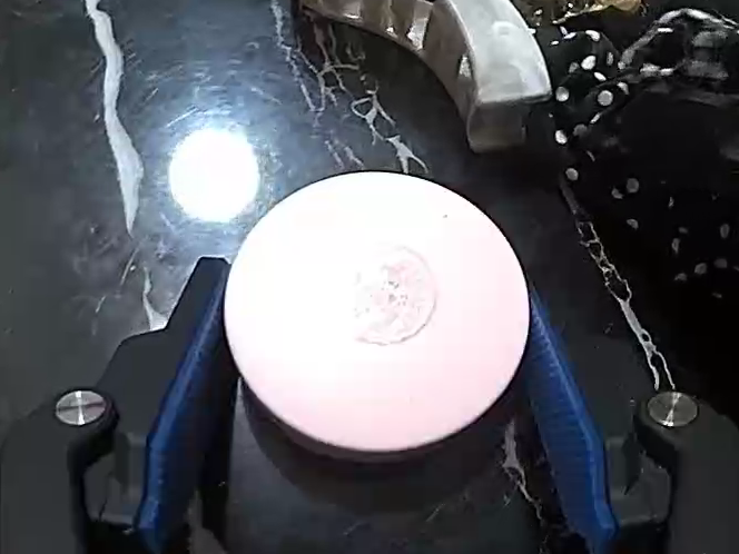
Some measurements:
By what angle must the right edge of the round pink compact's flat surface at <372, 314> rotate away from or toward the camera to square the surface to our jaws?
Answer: 0°.
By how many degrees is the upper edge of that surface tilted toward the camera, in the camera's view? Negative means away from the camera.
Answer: -19
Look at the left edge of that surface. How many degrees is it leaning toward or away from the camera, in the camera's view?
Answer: Toward the camera by 1°.
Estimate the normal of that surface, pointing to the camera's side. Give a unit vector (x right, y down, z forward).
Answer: [0.01, -0.37, -0.93]
